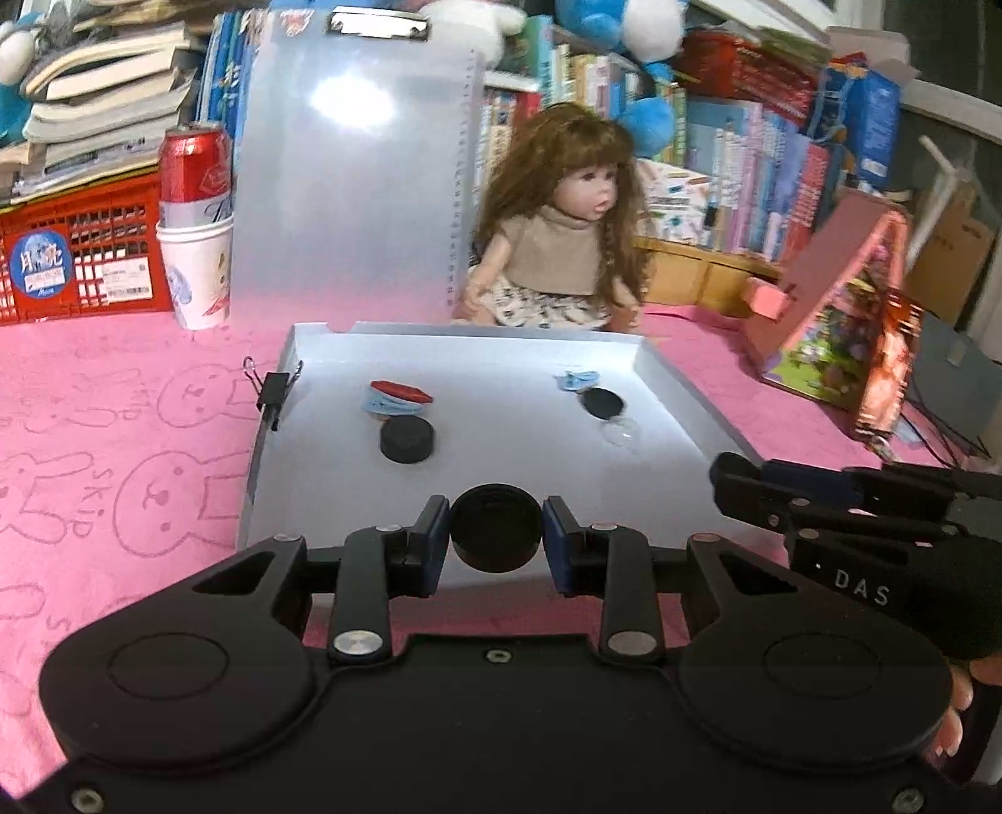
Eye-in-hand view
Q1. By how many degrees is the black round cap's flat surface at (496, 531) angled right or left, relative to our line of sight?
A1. 1° left

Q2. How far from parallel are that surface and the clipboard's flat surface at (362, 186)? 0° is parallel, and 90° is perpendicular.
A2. 28°

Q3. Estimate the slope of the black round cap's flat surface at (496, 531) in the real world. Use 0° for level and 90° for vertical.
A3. 51°

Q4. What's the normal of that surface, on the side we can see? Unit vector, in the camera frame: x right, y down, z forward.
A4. (-0.01, -0.07, -1.00)

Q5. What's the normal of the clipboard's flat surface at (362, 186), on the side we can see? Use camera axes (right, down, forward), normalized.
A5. (0.31, 0.28, -0.91)

